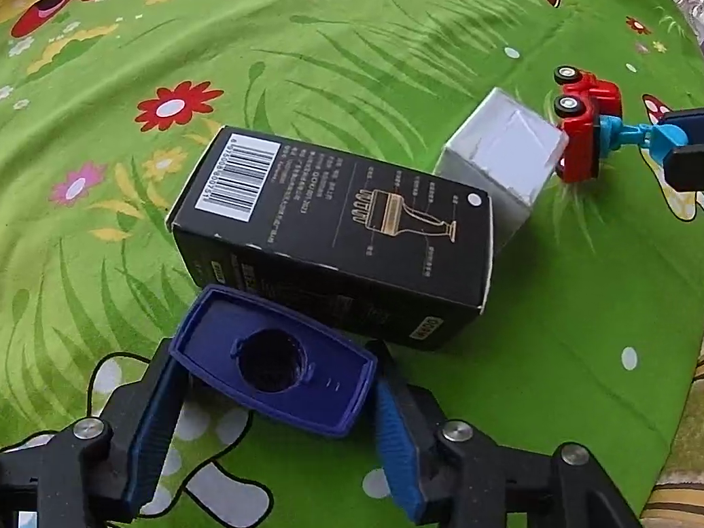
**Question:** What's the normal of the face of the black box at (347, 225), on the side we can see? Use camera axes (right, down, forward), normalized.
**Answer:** (0.14, -0.43, -0.89)

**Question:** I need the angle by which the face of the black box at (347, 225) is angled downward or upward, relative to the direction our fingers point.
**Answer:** 44° upward

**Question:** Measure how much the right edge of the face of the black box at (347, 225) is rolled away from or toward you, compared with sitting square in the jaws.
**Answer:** 3° toward me

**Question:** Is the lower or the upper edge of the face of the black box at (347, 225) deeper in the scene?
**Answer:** the upper edge

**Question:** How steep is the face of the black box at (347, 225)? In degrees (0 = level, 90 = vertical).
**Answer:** 1°

